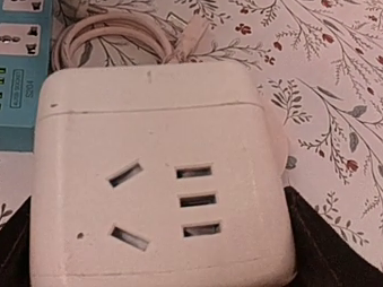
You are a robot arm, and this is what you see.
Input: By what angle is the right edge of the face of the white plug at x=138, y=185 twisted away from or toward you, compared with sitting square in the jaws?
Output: 4 degrees away from me
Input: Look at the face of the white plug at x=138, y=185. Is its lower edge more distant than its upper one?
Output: No
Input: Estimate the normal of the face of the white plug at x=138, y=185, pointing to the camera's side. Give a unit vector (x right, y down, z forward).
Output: [0.12, -0.40, -0.91]
